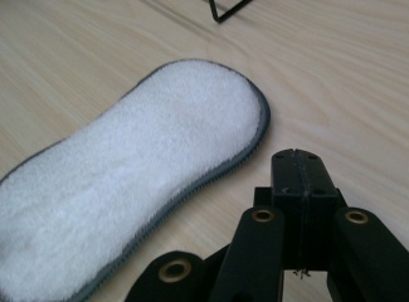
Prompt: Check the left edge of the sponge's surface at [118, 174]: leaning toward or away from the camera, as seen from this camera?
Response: away

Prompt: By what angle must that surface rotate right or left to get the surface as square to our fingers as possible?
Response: turn it 1° right

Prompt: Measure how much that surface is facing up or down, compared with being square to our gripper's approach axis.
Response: 45° up

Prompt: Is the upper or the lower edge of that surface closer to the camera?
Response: lower

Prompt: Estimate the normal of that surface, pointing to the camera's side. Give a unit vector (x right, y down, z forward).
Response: x=-0.20, y=-0.46, z=-0.87

